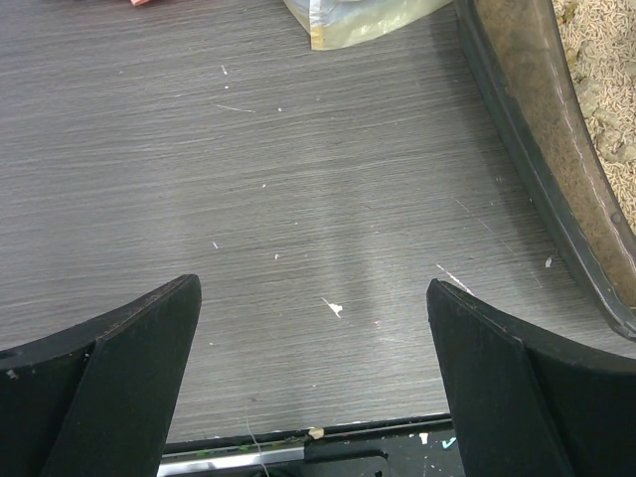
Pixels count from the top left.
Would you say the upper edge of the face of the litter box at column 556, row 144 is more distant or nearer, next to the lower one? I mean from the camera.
nearer
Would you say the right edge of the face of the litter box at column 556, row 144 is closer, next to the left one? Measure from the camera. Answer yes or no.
yes
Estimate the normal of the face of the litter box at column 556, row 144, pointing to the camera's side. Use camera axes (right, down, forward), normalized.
[-0.90, 0.32, -0.29]
